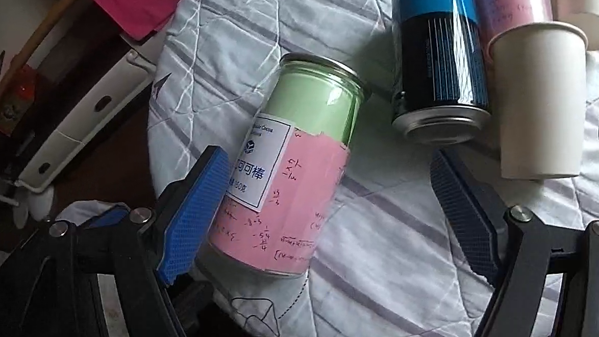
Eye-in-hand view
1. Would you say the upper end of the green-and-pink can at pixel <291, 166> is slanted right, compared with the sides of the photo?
yes
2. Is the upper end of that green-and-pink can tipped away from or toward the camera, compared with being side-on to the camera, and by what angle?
away by 4°
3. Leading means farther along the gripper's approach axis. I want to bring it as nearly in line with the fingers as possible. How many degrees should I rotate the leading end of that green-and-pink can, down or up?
turn it down by 52°
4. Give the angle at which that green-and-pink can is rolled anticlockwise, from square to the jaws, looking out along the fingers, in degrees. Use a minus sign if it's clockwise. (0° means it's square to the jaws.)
-21
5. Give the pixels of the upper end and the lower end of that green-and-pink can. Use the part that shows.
<327, 57> and <256, 274>
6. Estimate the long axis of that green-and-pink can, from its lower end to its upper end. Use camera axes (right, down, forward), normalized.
x=0.31, y=-0.95, z=0.06
